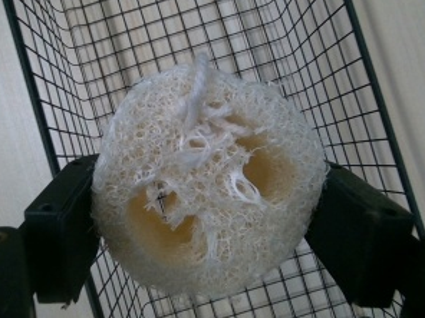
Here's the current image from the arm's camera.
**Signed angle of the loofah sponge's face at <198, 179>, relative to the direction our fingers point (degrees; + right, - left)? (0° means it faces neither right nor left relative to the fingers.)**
0

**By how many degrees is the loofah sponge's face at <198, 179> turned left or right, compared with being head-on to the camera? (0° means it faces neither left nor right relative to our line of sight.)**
right by 5 deg

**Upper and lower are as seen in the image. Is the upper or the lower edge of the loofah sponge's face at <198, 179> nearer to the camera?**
upper

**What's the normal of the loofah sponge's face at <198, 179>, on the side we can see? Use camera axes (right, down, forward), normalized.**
(0.13, 0.20, -0.97)

